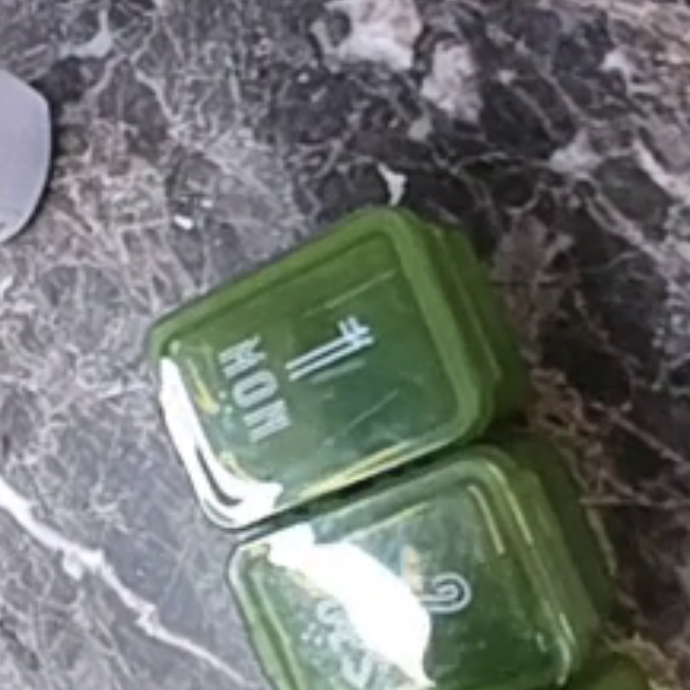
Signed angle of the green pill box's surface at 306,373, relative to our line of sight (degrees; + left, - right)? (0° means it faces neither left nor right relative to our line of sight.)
29

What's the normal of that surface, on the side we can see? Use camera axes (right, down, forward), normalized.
(-0.46, 0.03, -0.89)

